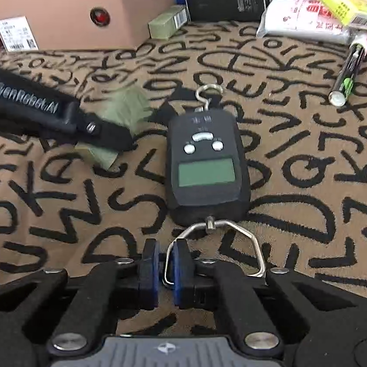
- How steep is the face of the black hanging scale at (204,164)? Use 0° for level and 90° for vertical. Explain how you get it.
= Normal (right, down, forward): (-0.14, -0.65, -0.74)
Up: (-0.15, -0.65, -0.75)
Result: 1 deg
